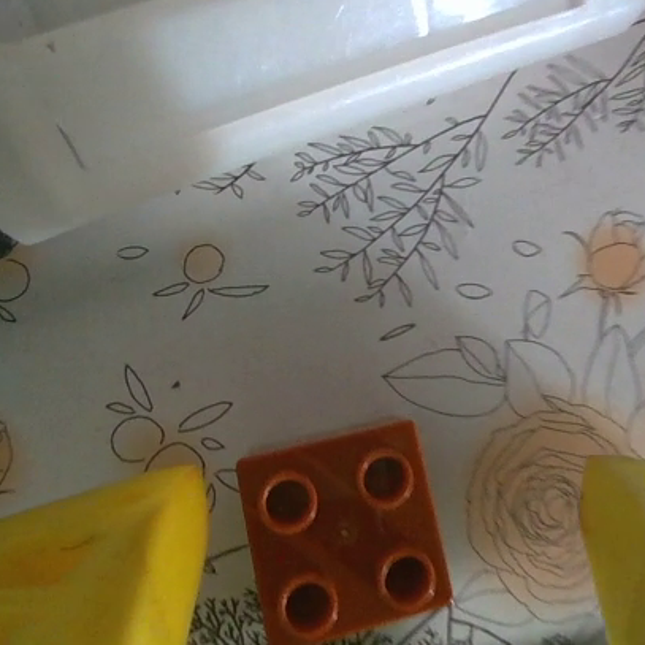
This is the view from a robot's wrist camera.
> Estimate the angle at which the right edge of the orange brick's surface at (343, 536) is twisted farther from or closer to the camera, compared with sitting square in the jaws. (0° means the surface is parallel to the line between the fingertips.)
7° farther from the camera
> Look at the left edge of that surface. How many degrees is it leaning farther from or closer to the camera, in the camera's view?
3° closer to the camera
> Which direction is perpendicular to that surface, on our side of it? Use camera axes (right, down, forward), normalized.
[0.02, -0.11, -0.99]
